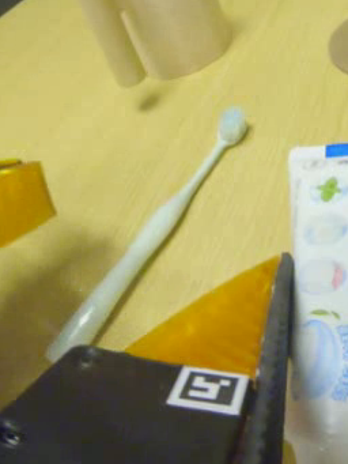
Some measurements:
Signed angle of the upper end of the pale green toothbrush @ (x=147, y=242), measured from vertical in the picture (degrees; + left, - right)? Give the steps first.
Ends: upper (x=249, y=115); lower (x=58, y=365)
Result: -37
